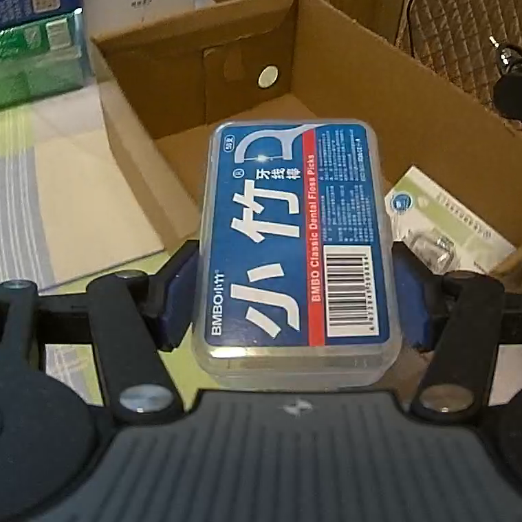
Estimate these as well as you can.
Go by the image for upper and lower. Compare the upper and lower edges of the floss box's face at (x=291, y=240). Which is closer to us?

lower

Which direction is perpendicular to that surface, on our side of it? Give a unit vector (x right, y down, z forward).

x=-0.05, y=-0.44, z=-0.90

